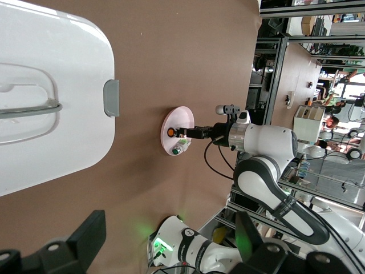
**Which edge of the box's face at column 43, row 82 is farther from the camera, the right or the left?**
Right

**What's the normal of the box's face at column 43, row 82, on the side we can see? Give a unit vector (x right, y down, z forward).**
x=0.78, y=0.22, z=-0.59

